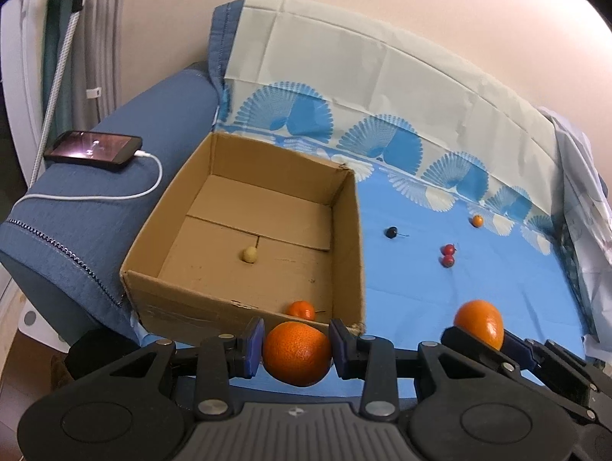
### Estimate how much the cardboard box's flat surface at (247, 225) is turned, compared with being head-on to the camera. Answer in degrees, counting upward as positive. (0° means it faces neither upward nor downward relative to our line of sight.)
43

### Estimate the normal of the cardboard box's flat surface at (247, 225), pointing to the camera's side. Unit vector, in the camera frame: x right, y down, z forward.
x=0.28, y=-0.67, z=-0.69

